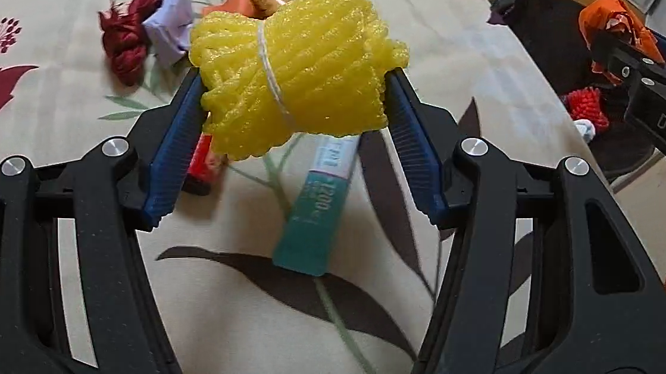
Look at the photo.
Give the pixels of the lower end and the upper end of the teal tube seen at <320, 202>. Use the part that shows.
<295, 271> and <342, 131>
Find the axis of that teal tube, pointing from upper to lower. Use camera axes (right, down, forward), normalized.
(-0.26, 0.94, -0.22)
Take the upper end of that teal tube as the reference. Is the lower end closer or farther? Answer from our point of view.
Closer
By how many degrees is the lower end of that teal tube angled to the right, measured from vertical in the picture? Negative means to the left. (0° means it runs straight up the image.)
-18
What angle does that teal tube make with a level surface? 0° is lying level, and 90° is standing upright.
8 degrees
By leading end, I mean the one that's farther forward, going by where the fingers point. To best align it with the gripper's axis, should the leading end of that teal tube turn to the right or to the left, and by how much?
Turn it to the left by 21 degrees
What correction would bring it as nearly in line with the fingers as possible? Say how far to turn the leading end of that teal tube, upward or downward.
Turn it downward by 32 degrees
